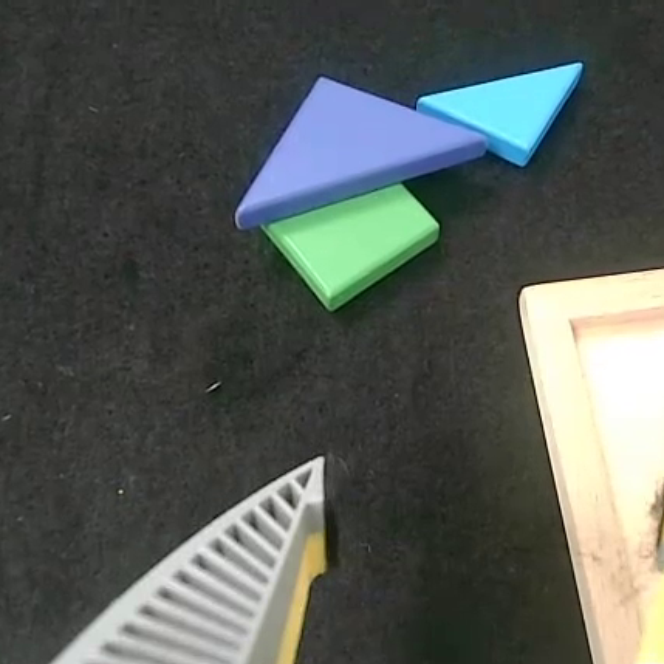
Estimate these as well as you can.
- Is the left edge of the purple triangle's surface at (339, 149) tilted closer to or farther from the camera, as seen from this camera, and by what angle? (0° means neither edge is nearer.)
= Farther from the camera by 4°
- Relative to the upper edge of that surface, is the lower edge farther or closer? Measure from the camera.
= Closer
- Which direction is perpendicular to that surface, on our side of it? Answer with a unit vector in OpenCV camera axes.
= x=-0.06, y=-0.36, z=-0.93
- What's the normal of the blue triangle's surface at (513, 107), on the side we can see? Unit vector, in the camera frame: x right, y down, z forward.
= x=-0.07, y=-0.36, z=-0.93
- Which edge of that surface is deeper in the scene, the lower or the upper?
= The upper edge
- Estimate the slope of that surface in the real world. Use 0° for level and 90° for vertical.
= 1°
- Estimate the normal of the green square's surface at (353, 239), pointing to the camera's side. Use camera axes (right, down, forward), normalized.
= x=-0.07, y=-0.35, z=-0.93
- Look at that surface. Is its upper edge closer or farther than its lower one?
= Farther
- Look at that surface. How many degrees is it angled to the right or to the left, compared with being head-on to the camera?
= To the left by 3°
